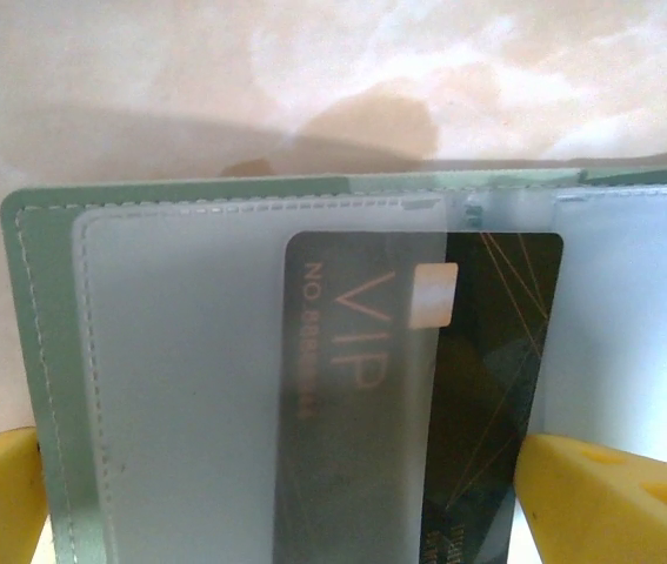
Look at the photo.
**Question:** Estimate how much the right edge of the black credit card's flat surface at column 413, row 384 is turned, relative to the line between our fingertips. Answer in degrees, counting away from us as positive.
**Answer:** 3

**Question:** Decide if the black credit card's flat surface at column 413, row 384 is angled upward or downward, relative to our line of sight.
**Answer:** down

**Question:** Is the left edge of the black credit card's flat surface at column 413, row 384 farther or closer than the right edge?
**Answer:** closer

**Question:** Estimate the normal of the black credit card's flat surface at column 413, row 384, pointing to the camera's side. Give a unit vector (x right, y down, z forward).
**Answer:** [0.15, 0.18, -0.97]

